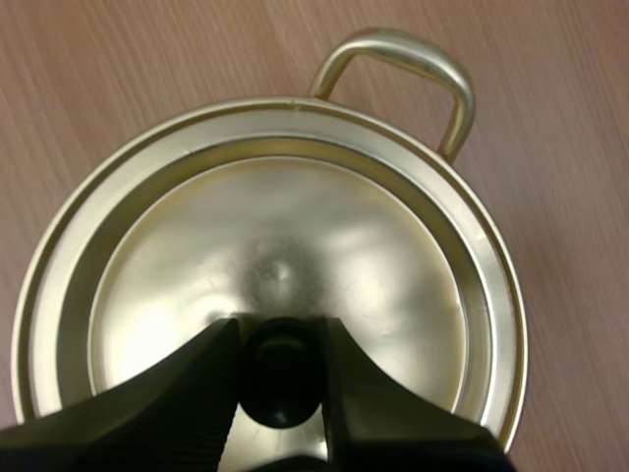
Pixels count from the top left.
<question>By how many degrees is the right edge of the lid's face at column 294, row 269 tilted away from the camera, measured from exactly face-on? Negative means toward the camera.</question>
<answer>-3</answer>
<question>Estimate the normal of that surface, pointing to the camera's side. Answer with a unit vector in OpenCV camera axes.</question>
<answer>x=0.00, y=0.05, z=-1.00</answer>
